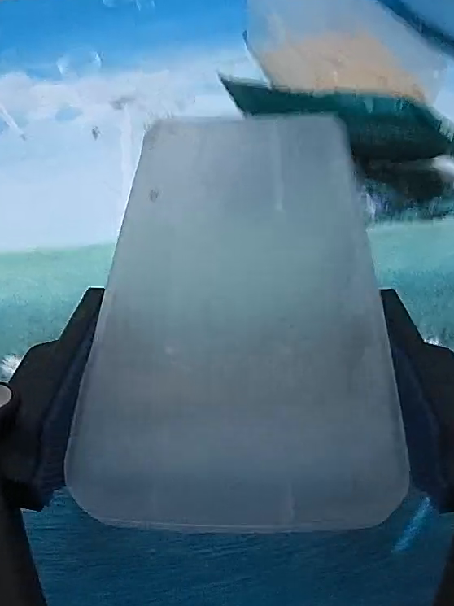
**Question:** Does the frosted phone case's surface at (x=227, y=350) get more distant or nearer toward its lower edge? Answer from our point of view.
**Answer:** nearer

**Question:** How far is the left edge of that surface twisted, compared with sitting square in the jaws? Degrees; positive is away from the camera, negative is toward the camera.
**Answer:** 2

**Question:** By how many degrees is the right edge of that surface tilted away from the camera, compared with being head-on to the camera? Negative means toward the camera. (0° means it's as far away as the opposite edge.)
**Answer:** -3

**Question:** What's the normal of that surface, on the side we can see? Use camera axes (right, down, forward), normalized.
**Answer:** (-0.05, -0.50, -0.86)

